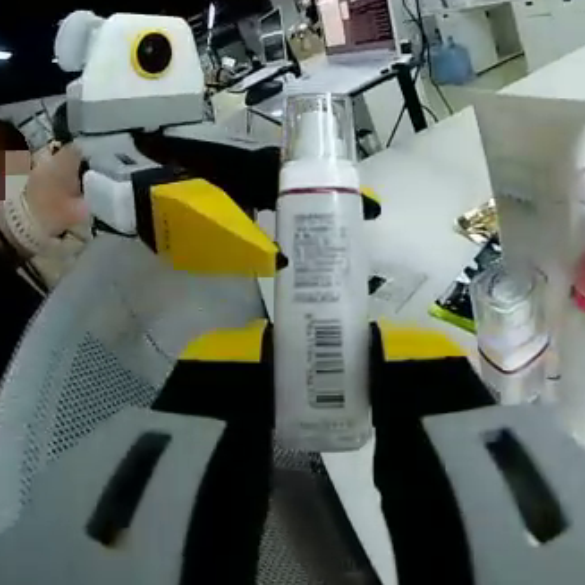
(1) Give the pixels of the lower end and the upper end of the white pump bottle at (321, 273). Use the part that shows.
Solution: (321, 453) and (322, 90)
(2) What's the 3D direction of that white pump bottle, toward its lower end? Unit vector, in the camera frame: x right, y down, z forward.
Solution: [-0.03, 0.99, -0.17]
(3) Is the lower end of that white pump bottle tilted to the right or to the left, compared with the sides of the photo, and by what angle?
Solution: 0°
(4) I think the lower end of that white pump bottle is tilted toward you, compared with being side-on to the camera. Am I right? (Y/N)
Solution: Y
